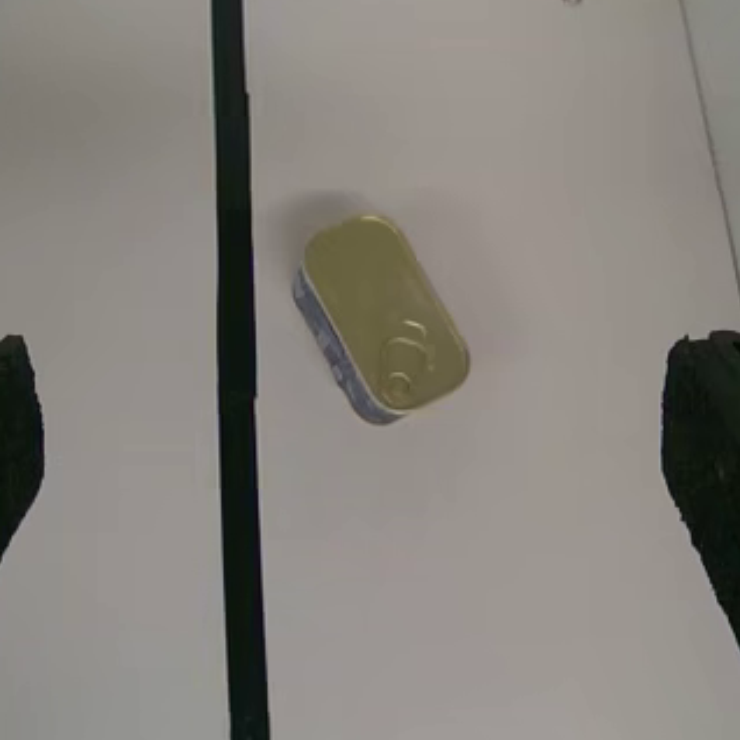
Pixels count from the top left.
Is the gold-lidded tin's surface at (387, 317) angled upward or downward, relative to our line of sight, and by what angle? 15° up.
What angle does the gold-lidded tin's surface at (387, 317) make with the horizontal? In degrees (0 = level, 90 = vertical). 4°.
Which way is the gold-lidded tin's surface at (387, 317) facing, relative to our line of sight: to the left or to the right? Right.
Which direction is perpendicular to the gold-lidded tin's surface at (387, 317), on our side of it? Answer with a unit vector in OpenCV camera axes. (0.19, -0.21, -0.96)
